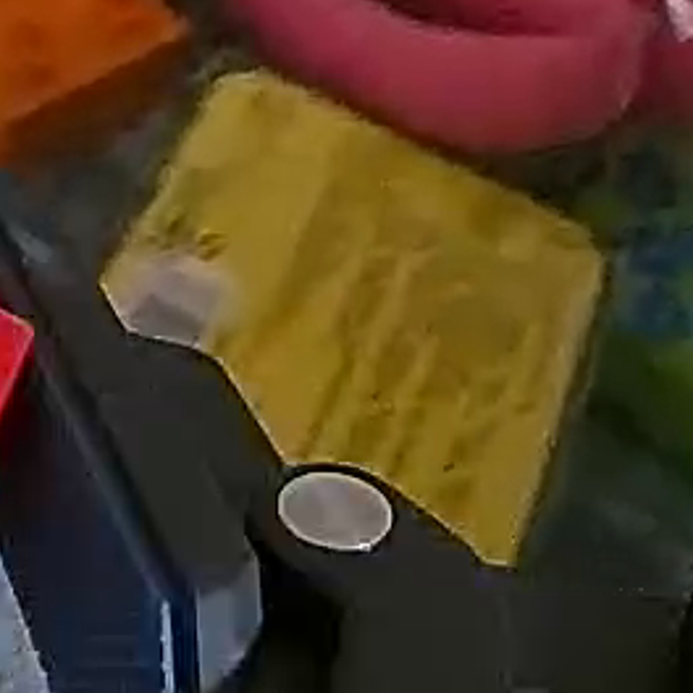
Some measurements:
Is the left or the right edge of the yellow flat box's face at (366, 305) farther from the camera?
Right.
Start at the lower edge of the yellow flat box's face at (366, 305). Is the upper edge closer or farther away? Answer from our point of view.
Farther away.
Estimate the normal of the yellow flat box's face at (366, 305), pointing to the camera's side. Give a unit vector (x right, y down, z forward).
x=0.35, y=-0.51, z=-0.78
